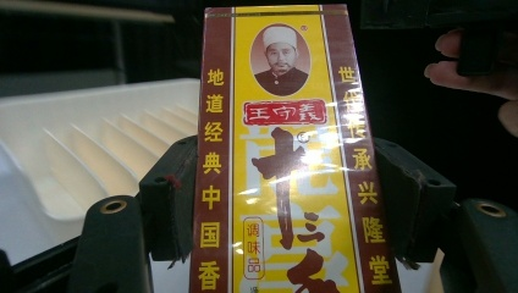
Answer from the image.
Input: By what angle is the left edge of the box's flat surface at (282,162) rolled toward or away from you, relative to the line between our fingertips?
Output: 1° toward.
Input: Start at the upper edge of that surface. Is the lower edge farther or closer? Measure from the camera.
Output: Closer.
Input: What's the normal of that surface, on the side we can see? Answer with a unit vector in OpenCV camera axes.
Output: x=0.01, y=-0.37, z=-0.93
